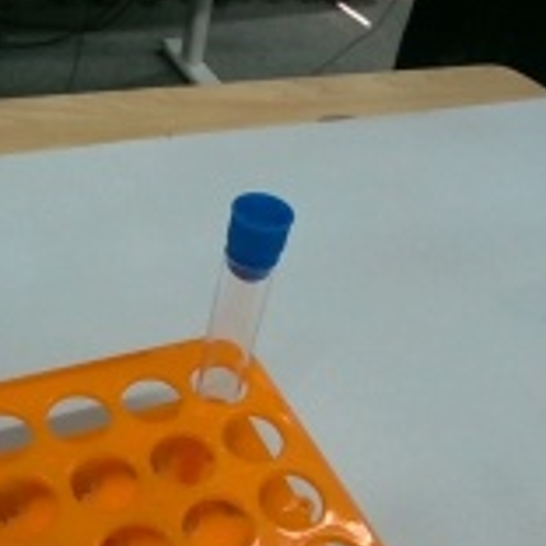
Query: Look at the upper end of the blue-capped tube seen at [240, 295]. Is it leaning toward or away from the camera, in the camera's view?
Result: toward the camera
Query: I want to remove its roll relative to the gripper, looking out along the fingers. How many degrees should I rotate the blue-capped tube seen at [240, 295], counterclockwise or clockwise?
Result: turn it 12° counterclockwise
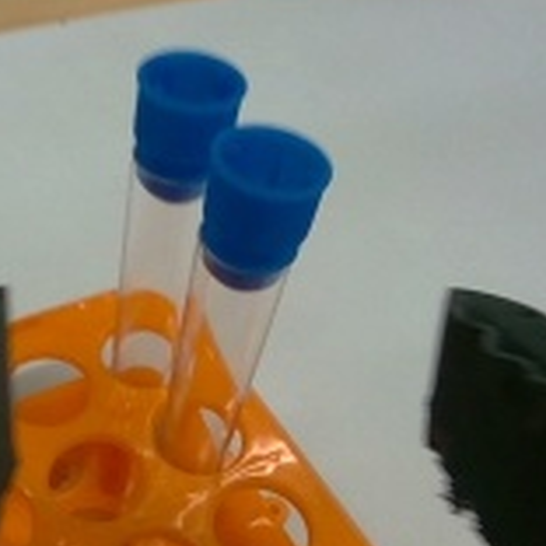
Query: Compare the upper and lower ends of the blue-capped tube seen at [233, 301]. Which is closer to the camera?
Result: the upper end
